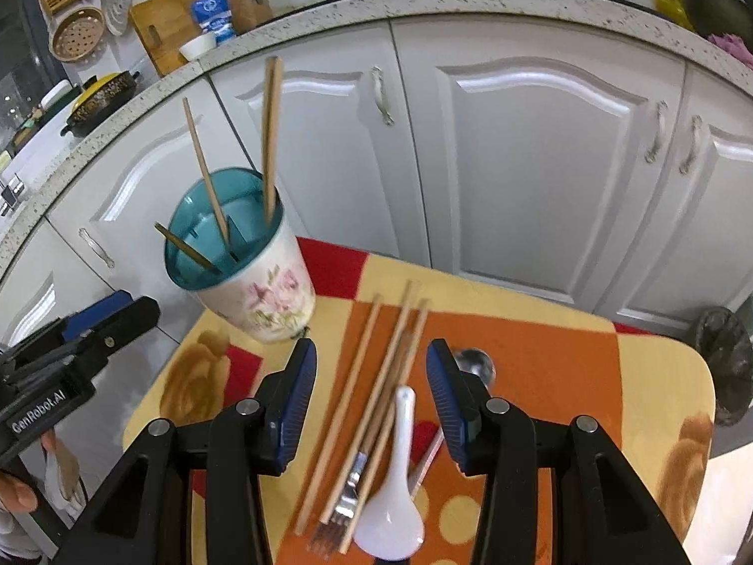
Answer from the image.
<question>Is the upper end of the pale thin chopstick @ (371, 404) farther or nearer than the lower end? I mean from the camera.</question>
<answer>farther</answer>
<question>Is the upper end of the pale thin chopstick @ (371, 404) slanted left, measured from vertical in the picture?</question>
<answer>no</answer>
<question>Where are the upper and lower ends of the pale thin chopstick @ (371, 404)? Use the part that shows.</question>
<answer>(415, 281) and (321, 523)</answer>
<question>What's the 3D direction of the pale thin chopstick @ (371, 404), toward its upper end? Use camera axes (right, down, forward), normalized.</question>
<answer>(0.33, -0.79, 0.52)</answer>
